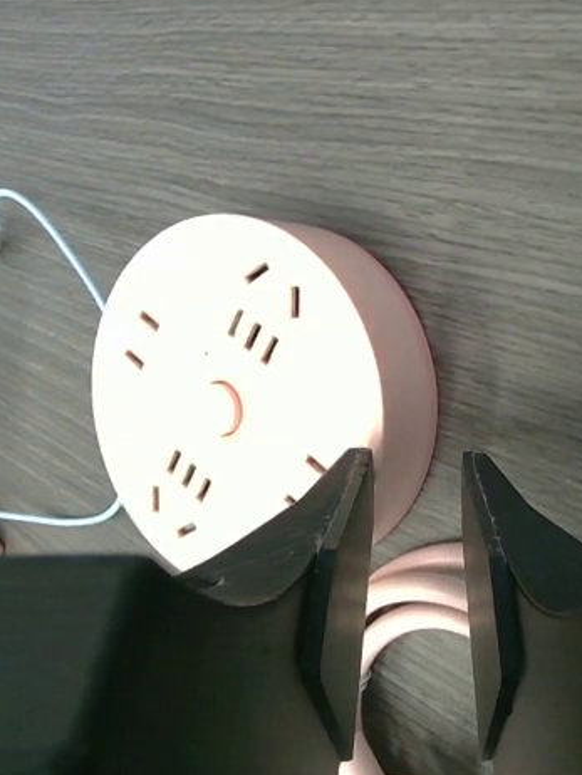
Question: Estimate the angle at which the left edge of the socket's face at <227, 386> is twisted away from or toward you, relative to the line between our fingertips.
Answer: 30 deg away

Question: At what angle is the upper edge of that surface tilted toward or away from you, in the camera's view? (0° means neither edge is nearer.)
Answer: 5 deg toward

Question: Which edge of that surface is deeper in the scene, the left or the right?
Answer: left

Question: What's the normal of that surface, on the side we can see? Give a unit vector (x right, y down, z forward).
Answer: x=-0.66, y=0.07, z=-0.75

